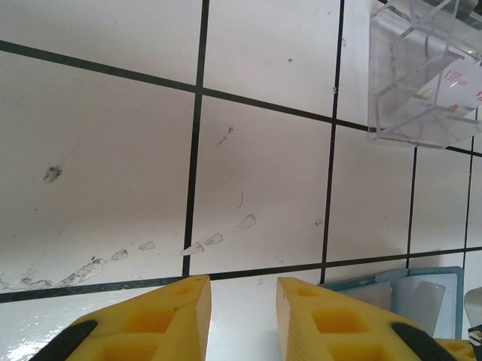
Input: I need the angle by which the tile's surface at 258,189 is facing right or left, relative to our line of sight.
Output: right by 33 deg
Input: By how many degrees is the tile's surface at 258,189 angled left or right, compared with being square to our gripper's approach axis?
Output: right by 32 deg
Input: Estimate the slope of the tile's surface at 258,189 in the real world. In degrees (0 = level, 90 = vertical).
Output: 0 deg
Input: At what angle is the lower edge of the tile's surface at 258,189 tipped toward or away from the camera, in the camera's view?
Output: away from the camera by 4 deg
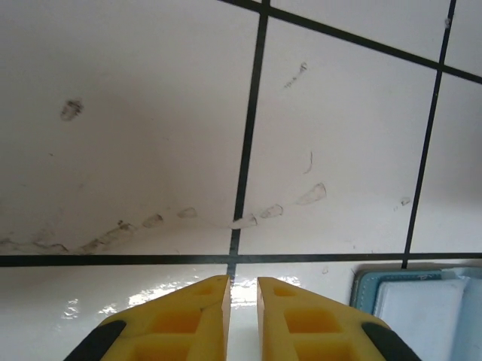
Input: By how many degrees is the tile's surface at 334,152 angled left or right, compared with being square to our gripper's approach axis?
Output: right by 22 deg
